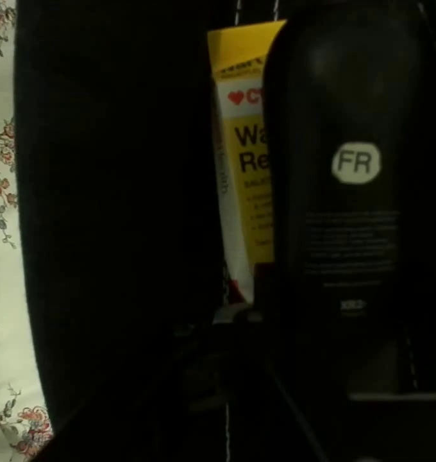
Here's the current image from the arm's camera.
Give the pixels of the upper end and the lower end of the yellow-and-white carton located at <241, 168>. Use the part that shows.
<230, 22> and <251, 302>

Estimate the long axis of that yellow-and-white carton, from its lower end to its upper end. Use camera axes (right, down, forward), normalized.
(-0.08, -0.99, -0.08)

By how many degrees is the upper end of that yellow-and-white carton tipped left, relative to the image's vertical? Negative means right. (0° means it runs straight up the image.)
4

